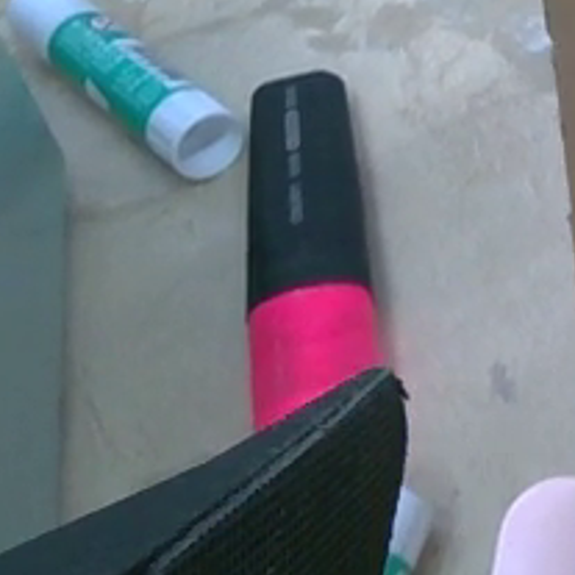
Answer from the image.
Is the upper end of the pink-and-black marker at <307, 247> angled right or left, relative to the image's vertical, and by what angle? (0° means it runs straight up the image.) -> left by 3°
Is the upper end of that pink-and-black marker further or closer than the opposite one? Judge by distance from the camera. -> further
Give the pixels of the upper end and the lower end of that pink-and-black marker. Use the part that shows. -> <300, 73> and <316, 422>
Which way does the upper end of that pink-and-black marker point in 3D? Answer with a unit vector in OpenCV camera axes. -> (-0.03, -0.77, 0.63)
